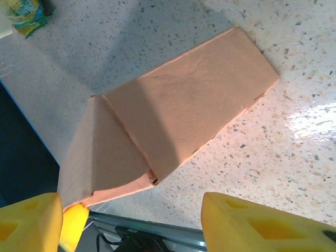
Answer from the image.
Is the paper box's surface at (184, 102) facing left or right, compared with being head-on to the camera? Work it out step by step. Normal (right, down, forward): [0.47, -0.28, -0.84]
Result: right
